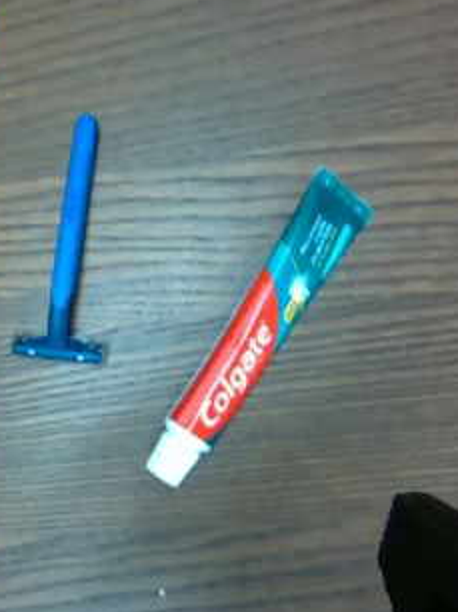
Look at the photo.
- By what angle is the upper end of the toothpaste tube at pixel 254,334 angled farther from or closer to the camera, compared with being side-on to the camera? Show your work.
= Ends: upper 355,182; lower 158,477
Axis, lower to upper (right, down, forward): (0.54, -0.82, 0.19)
Result: 11° farther.
